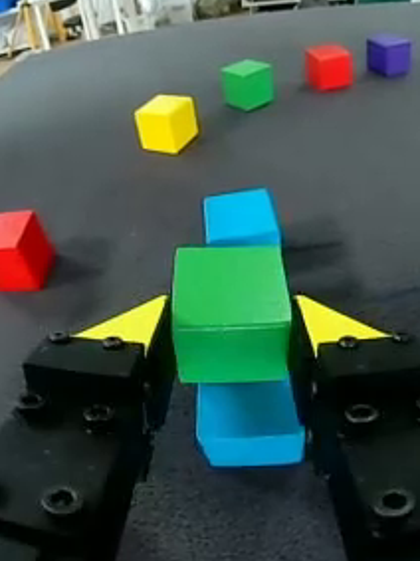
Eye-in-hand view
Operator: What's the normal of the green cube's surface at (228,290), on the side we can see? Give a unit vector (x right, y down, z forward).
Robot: (-0.06, -0.71, -0.70)
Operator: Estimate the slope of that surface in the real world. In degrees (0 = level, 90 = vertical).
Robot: 7 degrees.
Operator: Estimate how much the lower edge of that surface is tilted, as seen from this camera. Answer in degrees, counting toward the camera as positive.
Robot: 44
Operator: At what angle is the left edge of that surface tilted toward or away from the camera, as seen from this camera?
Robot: 3 degrees away.
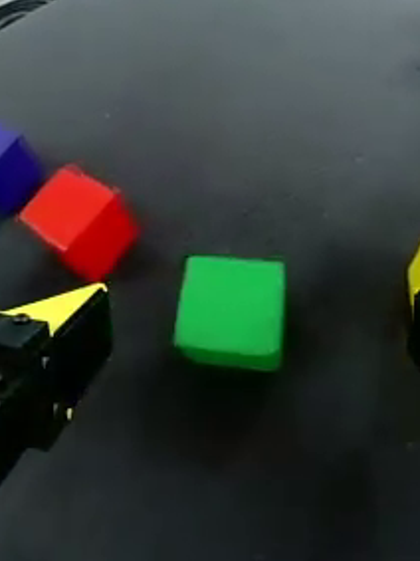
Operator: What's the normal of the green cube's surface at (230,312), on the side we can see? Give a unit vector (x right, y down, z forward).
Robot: (-0.16, -0.39, -0.91)
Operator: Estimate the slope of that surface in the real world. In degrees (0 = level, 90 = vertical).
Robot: 0 degrees.
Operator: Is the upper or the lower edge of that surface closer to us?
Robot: Lower.
